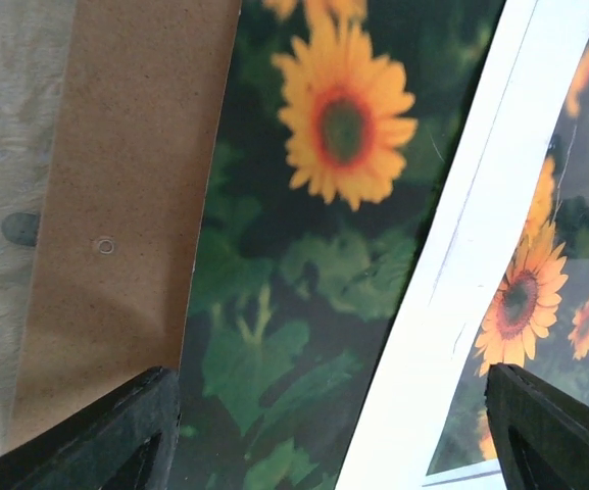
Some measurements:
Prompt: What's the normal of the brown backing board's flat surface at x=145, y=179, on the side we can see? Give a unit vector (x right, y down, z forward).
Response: (0.41, 0.24, -0.88)

